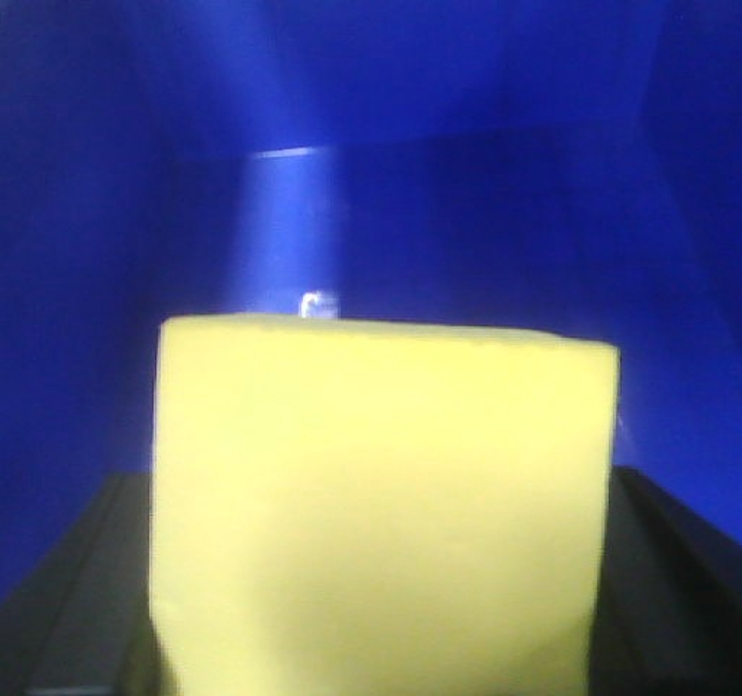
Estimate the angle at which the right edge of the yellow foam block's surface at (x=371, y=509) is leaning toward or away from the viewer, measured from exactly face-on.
Toward the viewer by 1°

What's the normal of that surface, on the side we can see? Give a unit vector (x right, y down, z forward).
(-0.03, 0.02, -1.00)

